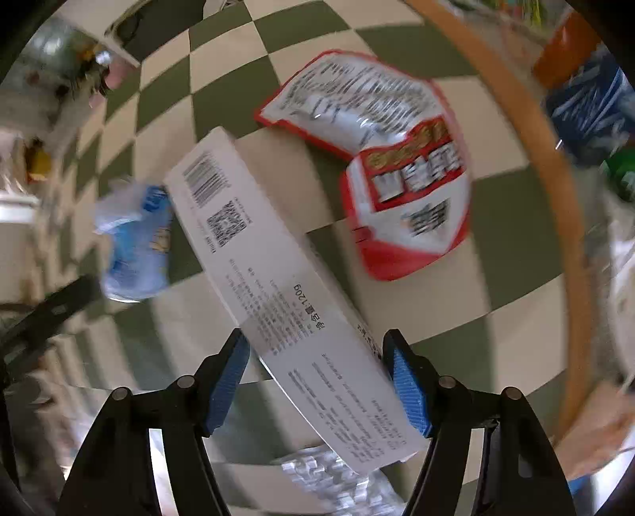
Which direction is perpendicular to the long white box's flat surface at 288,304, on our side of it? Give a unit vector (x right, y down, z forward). [-0.20, -0.08, -0.98]
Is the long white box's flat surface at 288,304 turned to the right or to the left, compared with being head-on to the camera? left
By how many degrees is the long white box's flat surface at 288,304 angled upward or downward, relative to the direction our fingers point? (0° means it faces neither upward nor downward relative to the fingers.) 16 deg up
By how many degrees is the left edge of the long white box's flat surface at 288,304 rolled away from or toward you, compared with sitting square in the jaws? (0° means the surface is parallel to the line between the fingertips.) 12 deg away
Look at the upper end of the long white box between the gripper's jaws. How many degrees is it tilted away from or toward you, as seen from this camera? 8 deg away
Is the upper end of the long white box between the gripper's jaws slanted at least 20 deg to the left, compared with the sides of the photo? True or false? true
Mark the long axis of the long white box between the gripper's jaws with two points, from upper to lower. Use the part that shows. 189,142 and 401,466
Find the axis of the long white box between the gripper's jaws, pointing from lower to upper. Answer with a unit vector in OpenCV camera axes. [-0.56, -0.81, 0.18]
